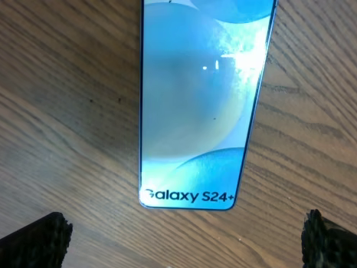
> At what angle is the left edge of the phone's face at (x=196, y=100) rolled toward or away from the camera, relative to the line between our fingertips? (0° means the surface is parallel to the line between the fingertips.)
2° toward the camera
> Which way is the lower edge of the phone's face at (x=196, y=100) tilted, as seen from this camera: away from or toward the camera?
away from the camera
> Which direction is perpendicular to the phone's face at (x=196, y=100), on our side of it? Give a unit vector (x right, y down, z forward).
[0.00, 0.41, -0.91]
